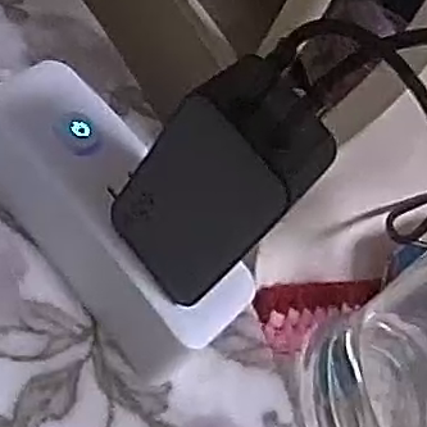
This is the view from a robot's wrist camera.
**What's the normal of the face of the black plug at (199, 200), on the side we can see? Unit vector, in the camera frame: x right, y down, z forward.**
(-0.52, 0.43, -0.74)

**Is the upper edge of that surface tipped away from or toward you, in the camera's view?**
Toward me

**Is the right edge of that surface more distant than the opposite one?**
No

